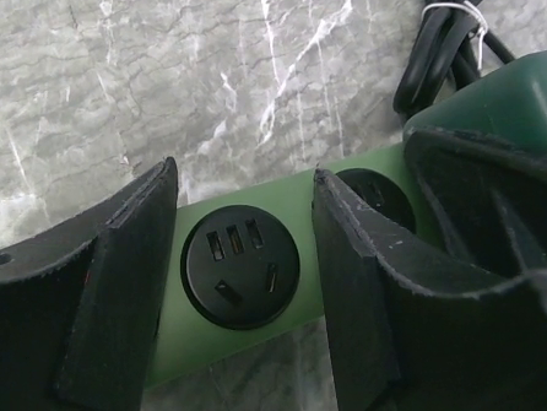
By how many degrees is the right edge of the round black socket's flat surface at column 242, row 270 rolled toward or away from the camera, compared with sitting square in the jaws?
Away from the camera by 13 degrees
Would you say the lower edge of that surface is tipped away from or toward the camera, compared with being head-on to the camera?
Toward the camera
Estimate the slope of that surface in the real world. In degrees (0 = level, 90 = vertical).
8 degrees
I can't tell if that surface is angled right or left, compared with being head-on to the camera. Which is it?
Right
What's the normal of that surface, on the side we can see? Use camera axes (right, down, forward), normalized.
x=0.23, y=-0.38, z=-0.90
